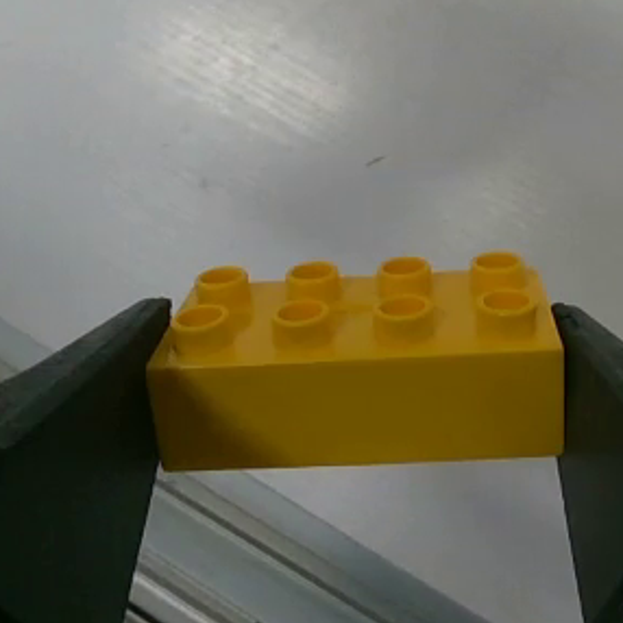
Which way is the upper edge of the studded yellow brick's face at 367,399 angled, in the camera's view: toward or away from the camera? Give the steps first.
Normal (right, down, forward): x=-0.11, y=0.46, z=-0.88
Result: Toward the camera.
